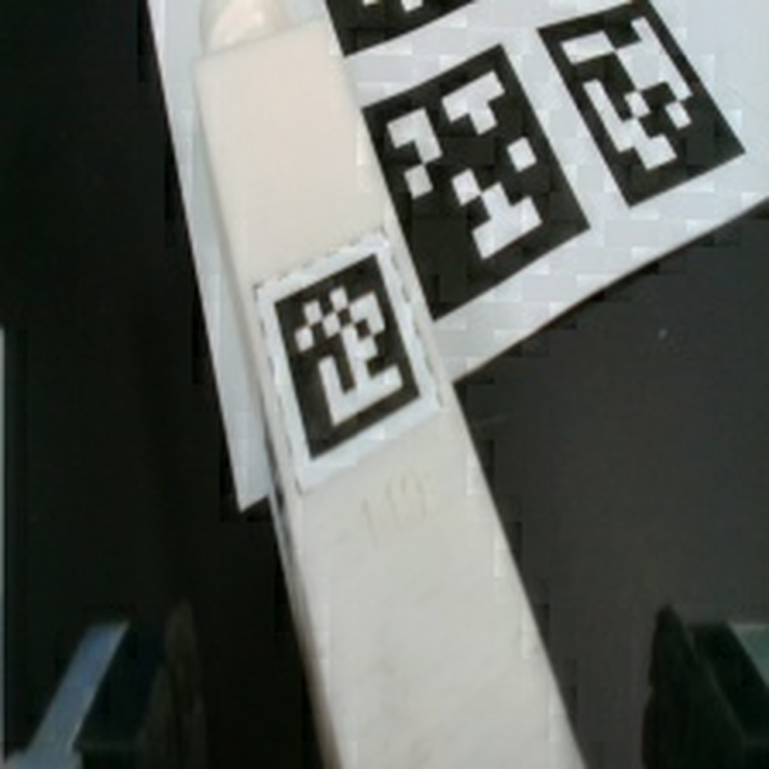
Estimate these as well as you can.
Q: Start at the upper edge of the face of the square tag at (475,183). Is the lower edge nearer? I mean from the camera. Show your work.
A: Normal (right, down, forward): [0.06, -0.57, -0.82]
Result: Yes
